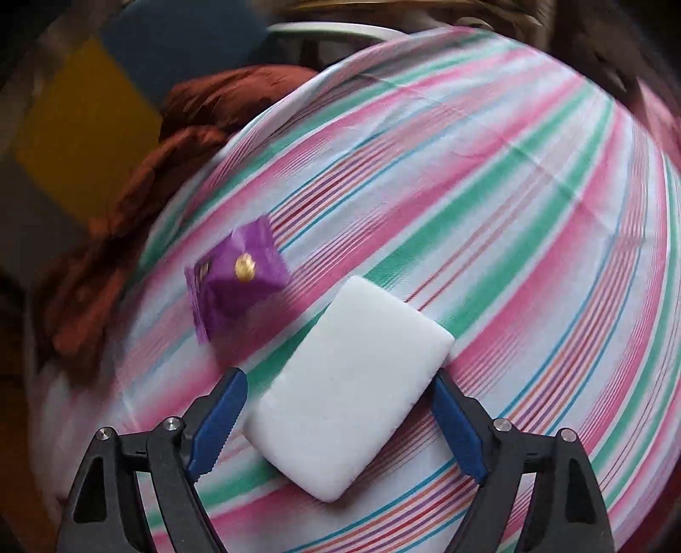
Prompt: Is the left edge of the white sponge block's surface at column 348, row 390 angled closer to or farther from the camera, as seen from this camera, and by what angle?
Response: 9 degrees farther

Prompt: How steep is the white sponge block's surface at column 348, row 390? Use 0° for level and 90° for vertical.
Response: 2 degrees

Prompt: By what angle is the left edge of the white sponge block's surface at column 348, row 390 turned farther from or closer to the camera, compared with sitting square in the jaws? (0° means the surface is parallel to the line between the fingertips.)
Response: 12 degrees farther

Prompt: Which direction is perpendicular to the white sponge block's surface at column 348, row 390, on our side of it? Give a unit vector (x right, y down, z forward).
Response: x=-0.19, y=-0.40, z=-0.90

